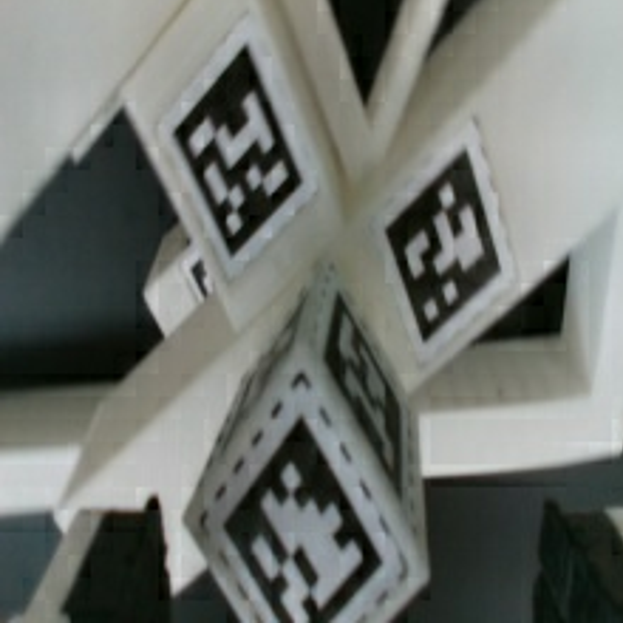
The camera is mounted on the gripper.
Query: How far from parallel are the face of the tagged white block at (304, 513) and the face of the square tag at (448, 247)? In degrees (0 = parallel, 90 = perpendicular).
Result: 13 degrees.
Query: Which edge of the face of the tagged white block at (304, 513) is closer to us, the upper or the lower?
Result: Upper.
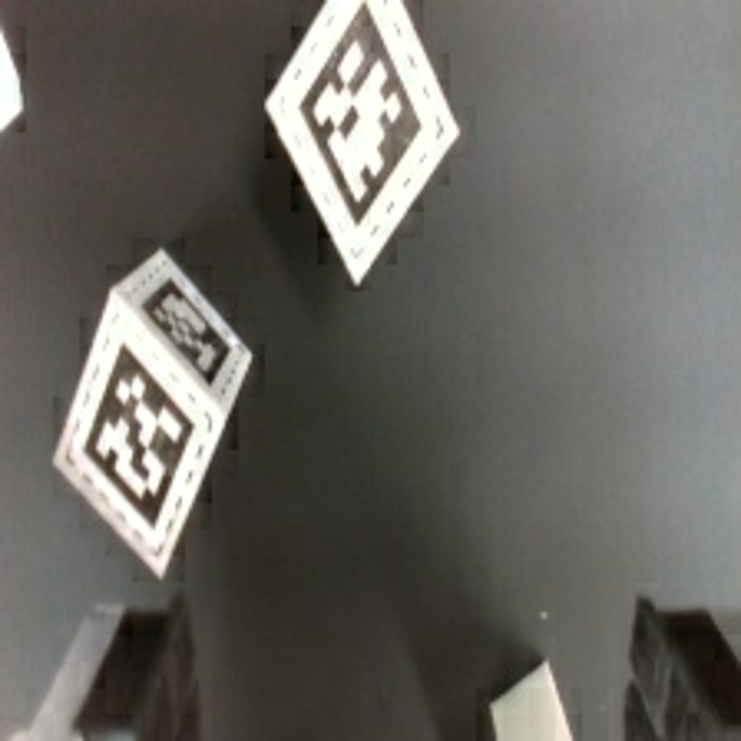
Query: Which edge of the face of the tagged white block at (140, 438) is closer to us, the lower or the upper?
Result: Upper.
